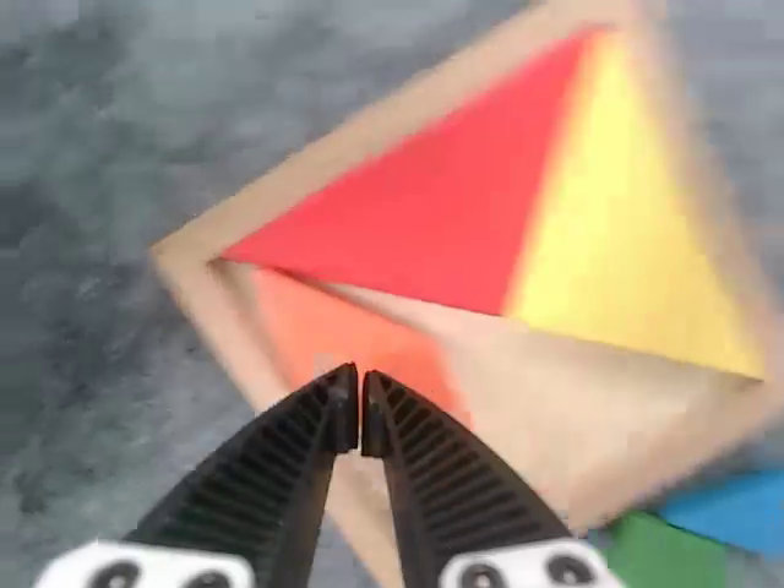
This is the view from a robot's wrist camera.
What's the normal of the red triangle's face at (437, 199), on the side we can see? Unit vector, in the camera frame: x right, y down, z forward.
[0.01, 0.13, -0.99]

